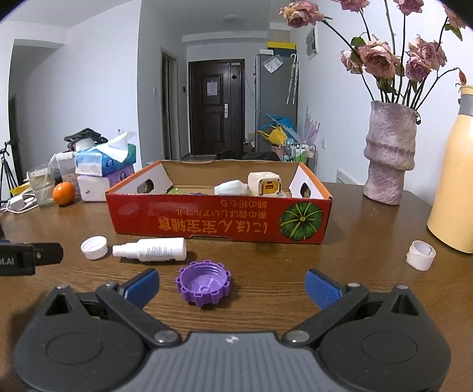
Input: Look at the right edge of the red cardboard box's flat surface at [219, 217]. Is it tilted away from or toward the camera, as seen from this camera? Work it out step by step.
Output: Normal (right, down, forward): (-0.08, 0.40, -0.91)
Result: toward
